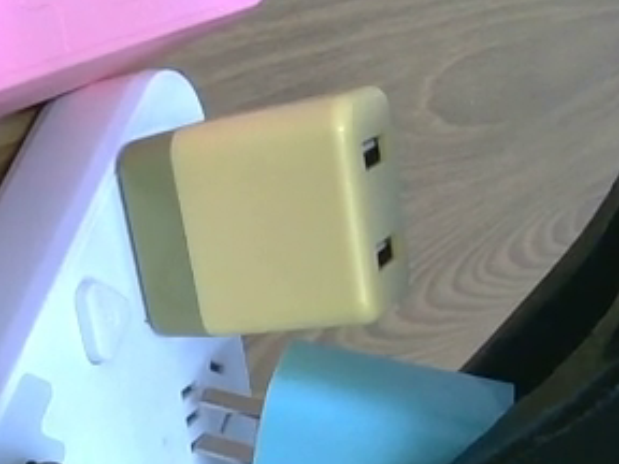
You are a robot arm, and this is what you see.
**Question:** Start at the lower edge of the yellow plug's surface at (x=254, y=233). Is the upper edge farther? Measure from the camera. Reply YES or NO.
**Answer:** NO

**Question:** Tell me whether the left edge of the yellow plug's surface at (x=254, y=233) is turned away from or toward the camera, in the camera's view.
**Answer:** away from the camera

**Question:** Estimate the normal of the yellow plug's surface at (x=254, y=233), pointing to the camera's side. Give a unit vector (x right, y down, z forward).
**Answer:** (-0.31, 0.20, -0.93)

